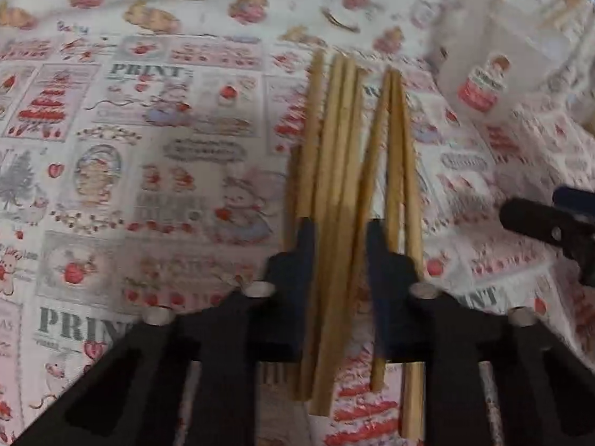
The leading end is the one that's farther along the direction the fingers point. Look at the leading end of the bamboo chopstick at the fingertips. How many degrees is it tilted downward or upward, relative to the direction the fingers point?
upward by 28 degrees

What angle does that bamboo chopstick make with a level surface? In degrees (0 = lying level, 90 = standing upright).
1 degree

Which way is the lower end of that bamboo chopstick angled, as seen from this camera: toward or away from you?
toward me

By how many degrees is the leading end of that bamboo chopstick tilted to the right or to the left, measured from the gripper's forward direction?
to the right by 7 degrees

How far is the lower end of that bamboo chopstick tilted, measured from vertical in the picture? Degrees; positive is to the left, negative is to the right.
7

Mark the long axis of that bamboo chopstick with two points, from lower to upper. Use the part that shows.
(321, 416) and (360, 78)

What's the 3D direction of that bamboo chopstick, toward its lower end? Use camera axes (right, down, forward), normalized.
[-0.18, 0.84, -0.51]

